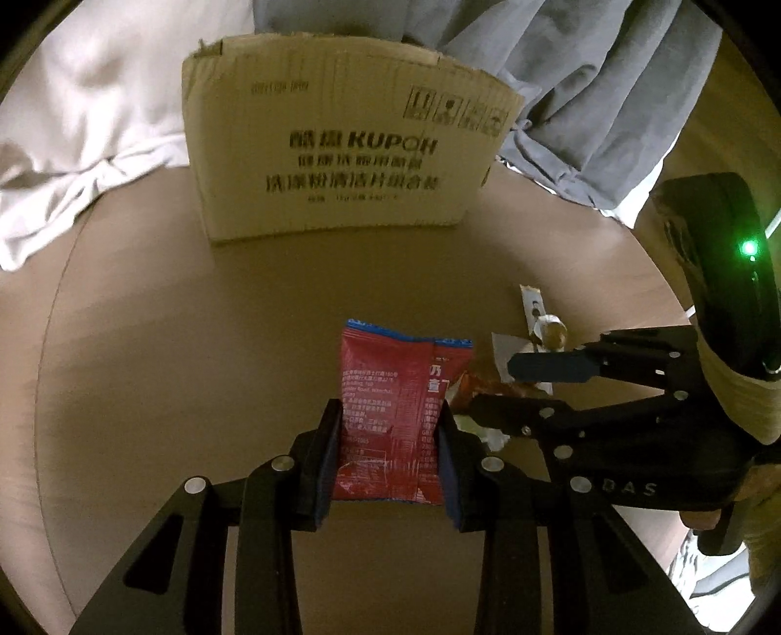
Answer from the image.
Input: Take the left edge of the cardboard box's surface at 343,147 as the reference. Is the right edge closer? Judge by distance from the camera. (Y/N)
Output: N
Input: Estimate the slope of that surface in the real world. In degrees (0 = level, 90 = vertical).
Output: 88°
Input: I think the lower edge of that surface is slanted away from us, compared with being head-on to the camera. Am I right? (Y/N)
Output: Y
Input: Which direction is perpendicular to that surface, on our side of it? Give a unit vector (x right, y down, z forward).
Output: (0.29, 0.85, -0.44)
